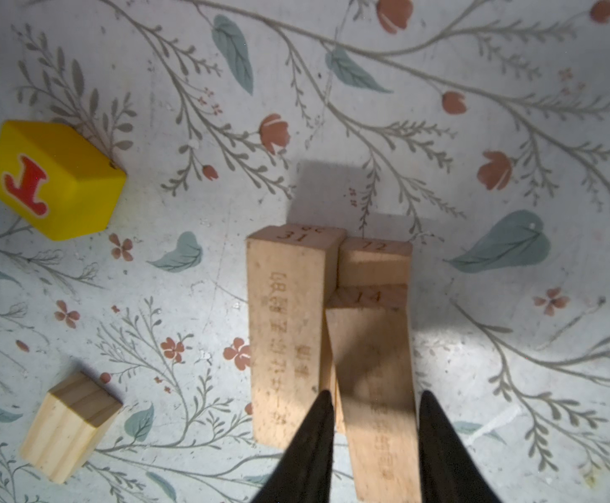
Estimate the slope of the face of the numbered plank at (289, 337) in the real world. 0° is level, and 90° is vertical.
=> 1°
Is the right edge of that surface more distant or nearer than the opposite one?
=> Nearer
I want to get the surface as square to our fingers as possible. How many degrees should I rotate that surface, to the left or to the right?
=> Turn it 10° right
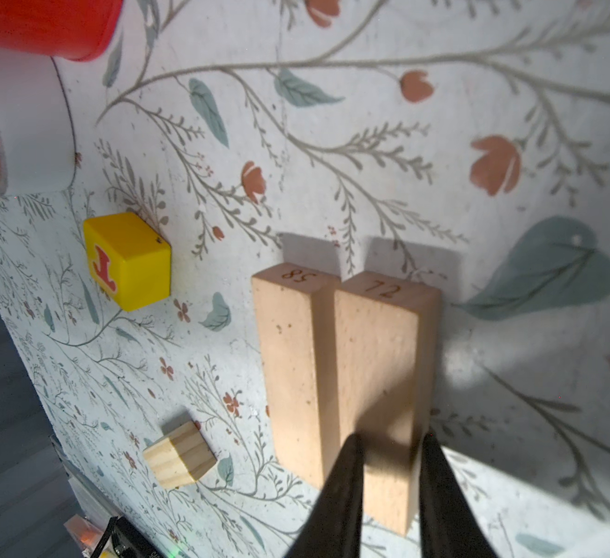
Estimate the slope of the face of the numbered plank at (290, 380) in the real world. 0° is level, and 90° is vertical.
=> 0°
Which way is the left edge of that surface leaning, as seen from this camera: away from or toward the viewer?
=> Away
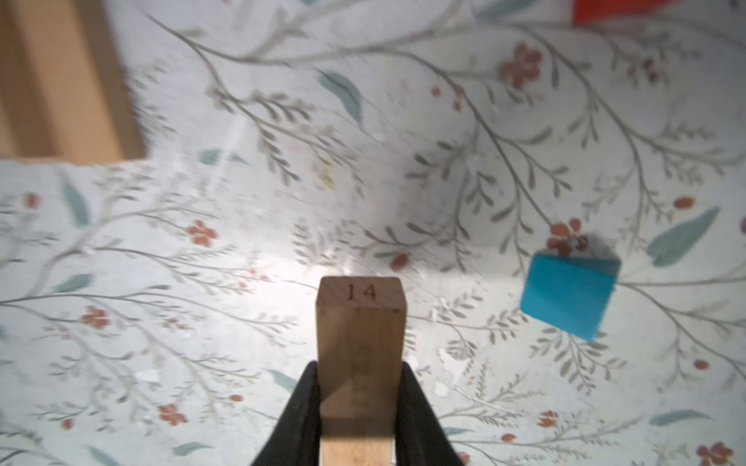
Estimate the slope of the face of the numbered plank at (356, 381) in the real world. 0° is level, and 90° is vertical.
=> 7°
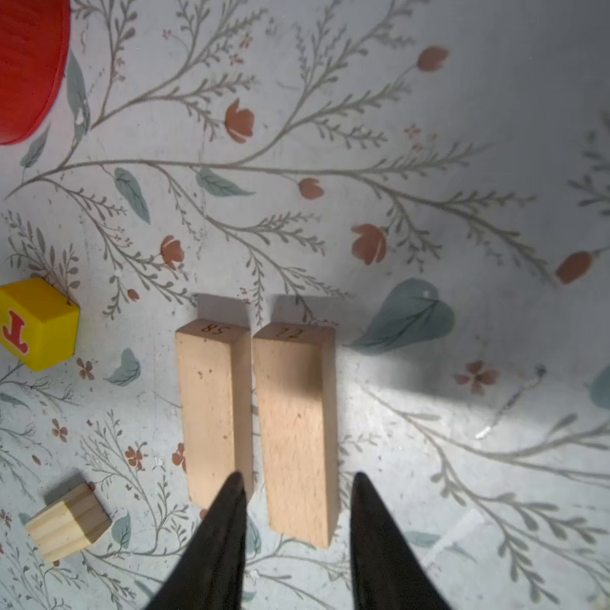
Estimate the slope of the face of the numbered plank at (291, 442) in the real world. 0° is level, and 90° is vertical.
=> 1°
